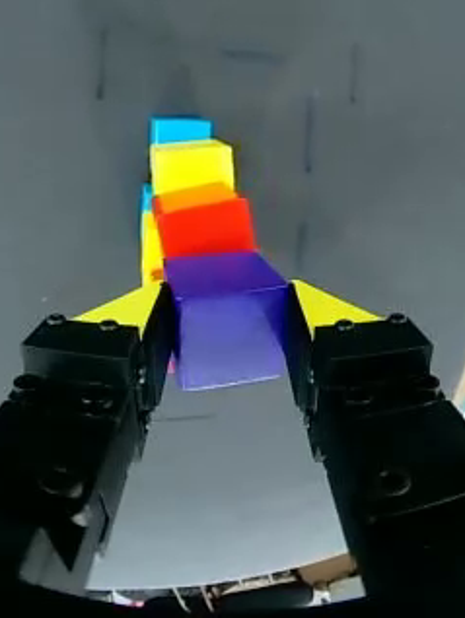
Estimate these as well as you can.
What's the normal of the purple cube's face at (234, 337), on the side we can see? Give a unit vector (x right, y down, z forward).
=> (0.25, 0.47, -0.85)
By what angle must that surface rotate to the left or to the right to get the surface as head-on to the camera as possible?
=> turn it left by 17 degrees
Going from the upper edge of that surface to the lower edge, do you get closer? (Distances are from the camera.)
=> no
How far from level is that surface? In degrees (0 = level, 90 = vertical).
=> 1 degree
